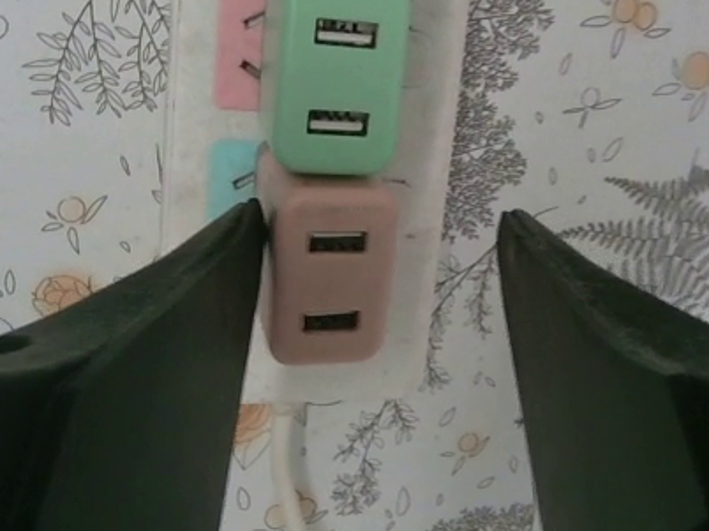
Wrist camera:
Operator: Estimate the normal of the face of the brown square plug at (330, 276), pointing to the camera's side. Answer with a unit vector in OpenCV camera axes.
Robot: (0.18, 0.40, -0.90)
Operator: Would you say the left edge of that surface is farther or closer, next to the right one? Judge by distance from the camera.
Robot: Closer
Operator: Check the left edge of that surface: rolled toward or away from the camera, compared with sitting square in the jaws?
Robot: Toward
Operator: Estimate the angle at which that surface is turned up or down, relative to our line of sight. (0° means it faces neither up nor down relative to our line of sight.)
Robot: Down by 25°
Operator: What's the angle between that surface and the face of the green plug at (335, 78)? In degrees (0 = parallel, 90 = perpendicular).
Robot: 3°
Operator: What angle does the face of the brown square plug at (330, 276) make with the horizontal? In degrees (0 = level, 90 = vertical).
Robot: 2°
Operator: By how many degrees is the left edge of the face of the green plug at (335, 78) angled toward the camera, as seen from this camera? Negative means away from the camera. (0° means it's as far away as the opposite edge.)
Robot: 6
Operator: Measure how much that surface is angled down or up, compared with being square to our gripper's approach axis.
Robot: Up by 35°
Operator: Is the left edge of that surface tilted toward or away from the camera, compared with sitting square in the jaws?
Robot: Toward
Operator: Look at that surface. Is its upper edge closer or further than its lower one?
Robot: Closer
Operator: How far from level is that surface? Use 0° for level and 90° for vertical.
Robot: 4°
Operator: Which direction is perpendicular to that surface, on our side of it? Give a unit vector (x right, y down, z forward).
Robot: (0.12, 0.42, -0.90)
